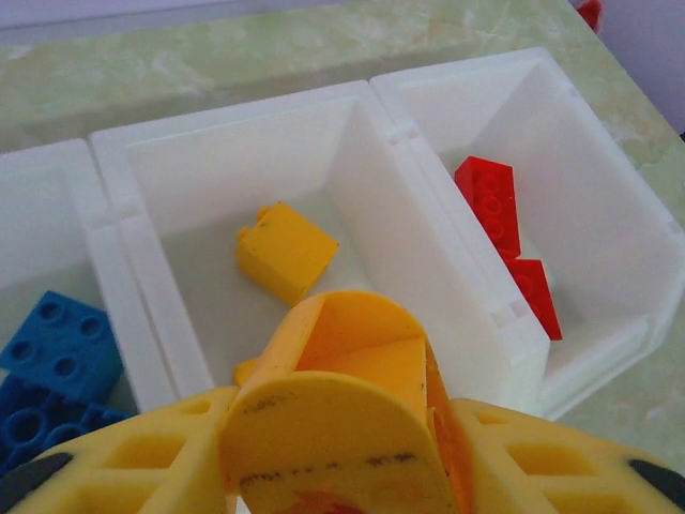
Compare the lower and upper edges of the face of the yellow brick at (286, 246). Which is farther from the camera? The upper edge.
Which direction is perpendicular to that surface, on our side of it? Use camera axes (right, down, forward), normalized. [0.23, -0.37, -0.90]
